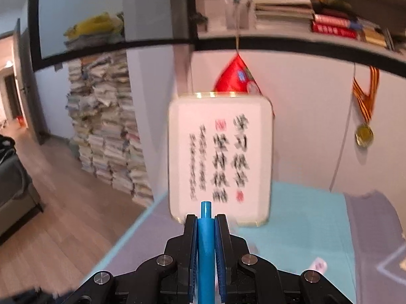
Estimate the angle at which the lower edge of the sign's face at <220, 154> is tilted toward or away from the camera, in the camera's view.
Away by 3 degrees.
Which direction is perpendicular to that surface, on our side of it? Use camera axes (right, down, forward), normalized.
x=-0.16, y=0.04, z=-0.99
